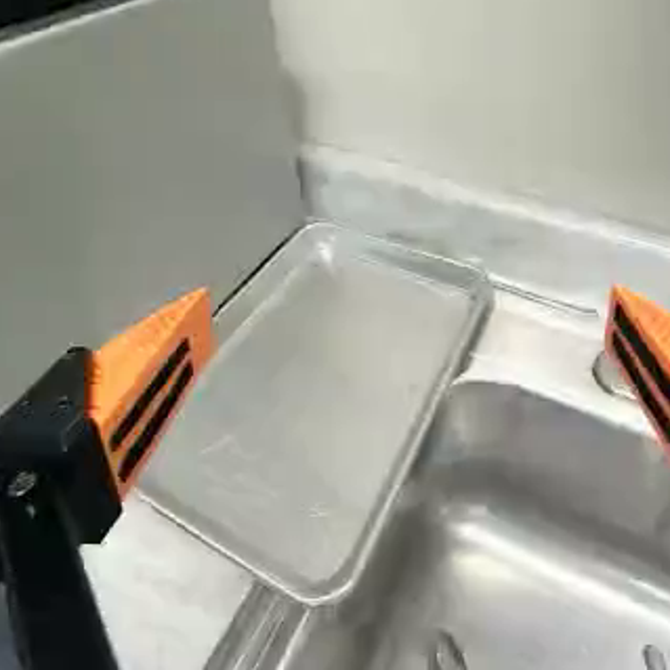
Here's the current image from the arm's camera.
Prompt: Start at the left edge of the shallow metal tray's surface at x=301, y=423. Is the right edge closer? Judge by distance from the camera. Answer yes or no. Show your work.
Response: Normal (right, down, forward): [-0.12, -0.63, -0.77]
Result: Yes

